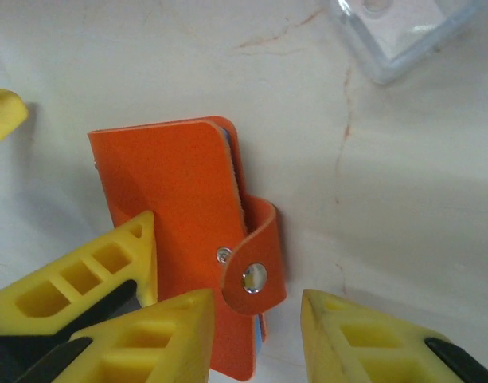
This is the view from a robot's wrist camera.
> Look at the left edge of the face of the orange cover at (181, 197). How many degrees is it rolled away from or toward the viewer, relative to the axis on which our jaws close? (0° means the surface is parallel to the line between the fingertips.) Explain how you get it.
Normal (right, down, forward): (-0.50, 0.33, -0.80)
Line between the fingertips: (1.00, 0.01, -0.04)
Result: Away by 28°
